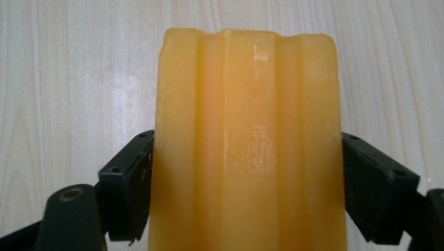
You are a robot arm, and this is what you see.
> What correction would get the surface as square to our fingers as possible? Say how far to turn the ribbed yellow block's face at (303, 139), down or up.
Turn it down by 25 degrees.
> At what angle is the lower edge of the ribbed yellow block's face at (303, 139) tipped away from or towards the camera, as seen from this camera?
Towards by 4 degrees.
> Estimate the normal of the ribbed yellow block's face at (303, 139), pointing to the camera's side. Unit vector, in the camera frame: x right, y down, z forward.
x=0.00, y=-0.13, z=-0.99
